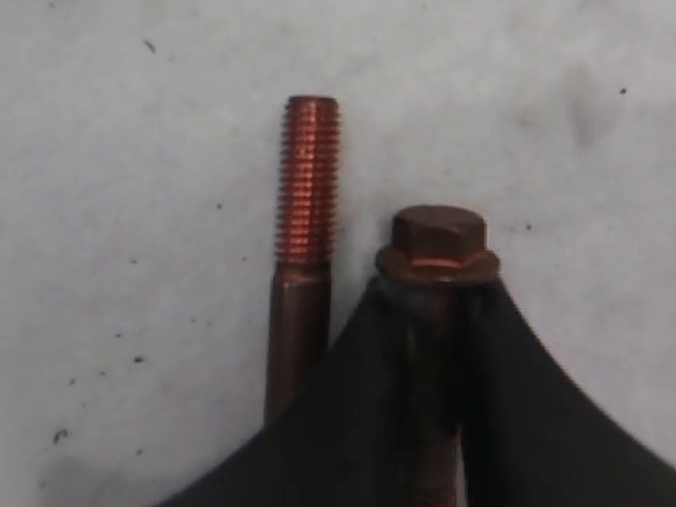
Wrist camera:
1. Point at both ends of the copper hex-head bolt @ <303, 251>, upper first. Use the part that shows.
<315, 96> and <289, 420>
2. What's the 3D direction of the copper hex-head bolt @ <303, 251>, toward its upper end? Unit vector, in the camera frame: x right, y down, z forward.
[0.07, -0.98, -0.17]
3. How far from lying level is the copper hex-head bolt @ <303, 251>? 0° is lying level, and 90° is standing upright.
5°
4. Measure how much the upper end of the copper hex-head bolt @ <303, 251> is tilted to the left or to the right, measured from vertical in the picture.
5° to the right
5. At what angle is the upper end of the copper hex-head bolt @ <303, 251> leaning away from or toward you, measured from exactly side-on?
10° toward me
